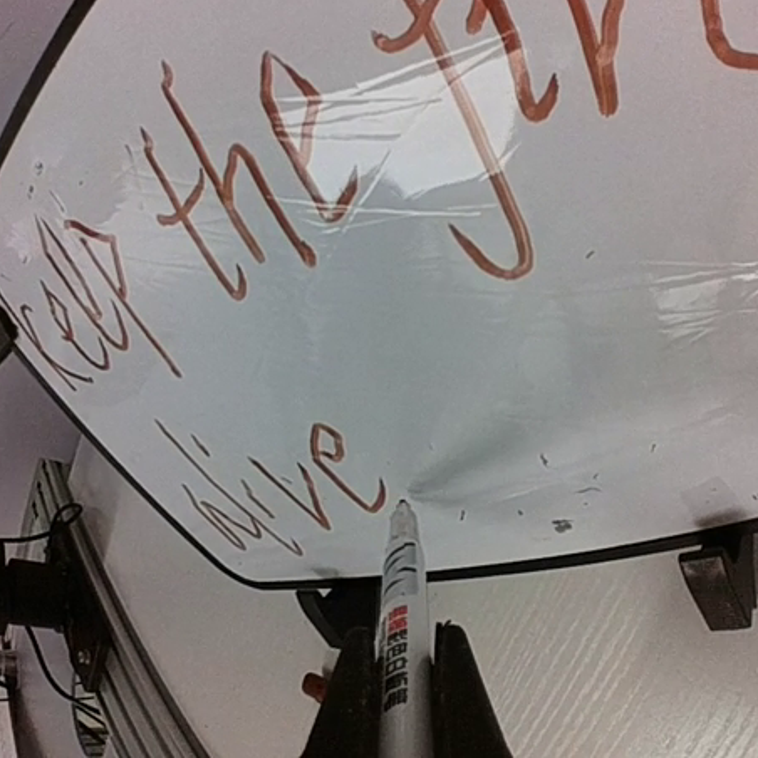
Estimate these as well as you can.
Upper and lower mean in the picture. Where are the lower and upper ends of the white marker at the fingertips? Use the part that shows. (408, 757) and (401, 502)
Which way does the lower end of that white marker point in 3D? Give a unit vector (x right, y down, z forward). (-0.03, 0.11, -0.99)
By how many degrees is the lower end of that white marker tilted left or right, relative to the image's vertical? right by 2 deg
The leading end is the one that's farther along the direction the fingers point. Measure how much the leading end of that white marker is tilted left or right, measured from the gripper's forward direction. left by 1 deg
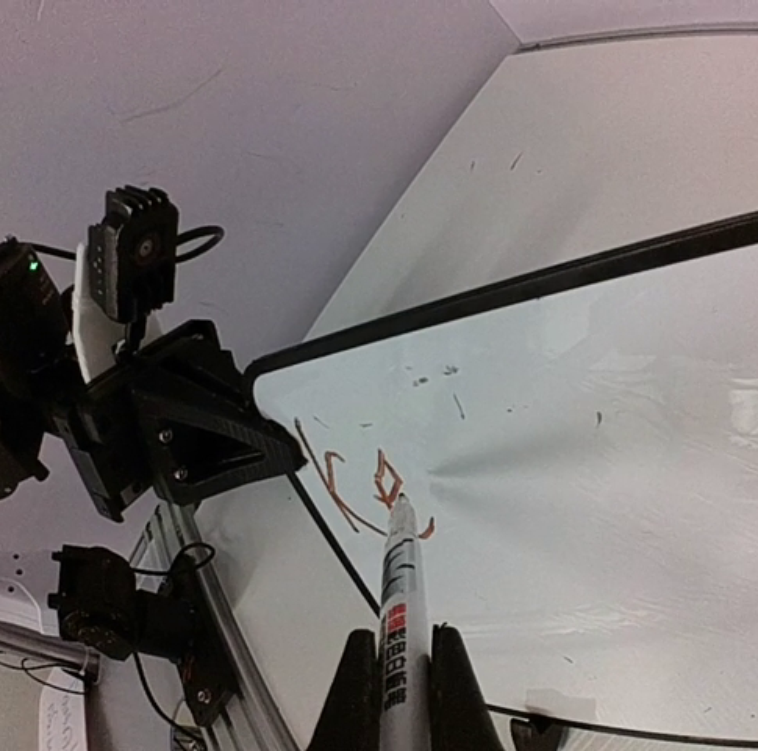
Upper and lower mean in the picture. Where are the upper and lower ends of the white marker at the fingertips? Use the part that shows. (403, 495) and (407, 750)
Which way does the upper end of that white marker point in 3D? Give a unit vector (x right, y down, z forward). (0.04, -0.18, 0.98)
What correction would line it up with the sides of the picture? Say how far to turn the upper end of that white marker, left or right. turn it right by 1 deg
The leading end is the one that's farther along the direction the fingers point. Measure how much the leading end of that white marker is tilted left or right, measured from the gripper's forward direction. left by 1 deg
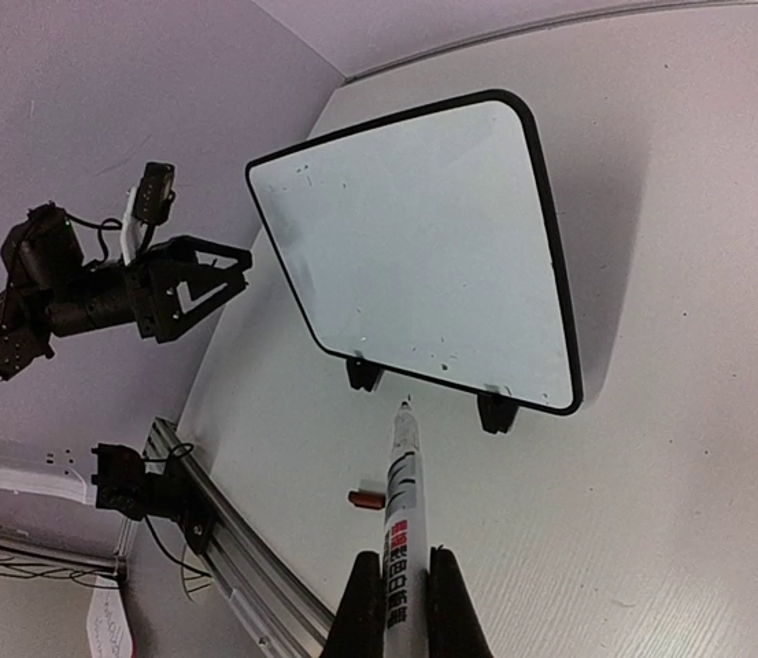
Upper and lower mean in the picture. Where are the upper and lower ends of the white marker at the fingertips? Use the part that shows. (409, 402) and (402, 657)
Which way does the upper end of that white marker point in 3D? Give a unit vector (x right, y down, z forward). (0.07, -0.31, 0.95)
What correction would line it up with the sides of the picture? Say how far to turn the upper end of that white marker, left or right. turn it left by 1 deg
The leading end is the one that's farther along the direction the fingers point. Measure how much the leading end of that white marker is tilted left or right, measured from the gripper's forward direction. right by 1 deg
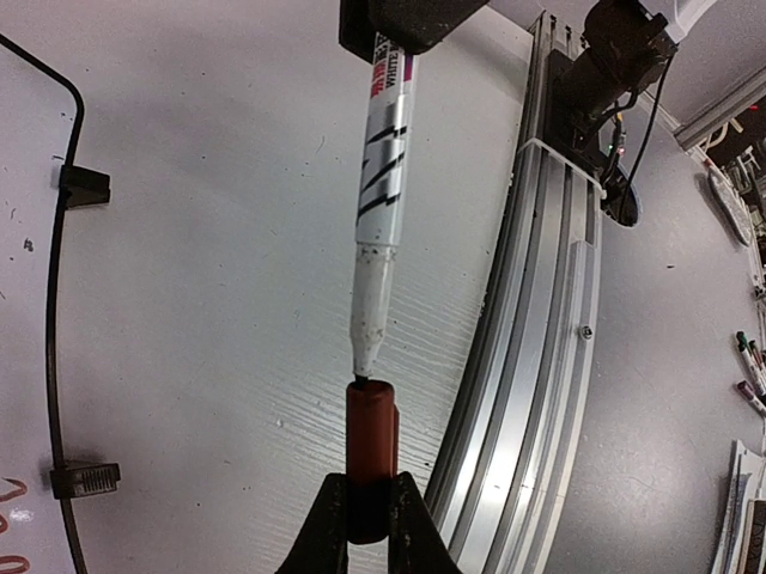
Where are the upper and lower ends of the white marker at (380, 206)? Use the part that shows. (399, 36) and (361, 376)
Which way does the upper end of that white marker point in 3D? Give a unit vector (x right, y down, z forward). (0.11, -0.98, -0.14)
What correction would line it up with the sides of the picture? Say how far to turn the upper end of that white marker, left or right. turn it left by 6 deg
